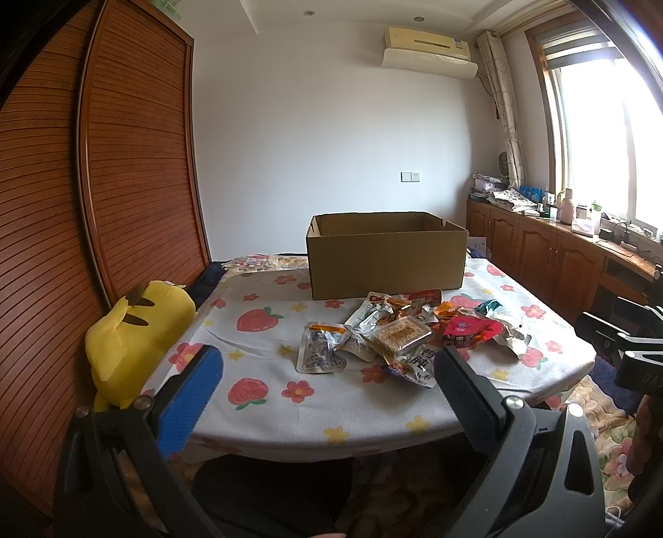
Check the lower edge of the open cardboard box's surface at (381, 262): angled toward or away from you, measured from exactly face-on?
away from me
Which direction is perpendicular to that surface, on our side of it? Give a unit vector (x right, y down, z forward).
x=0.03, y=0.40, z=-0.92
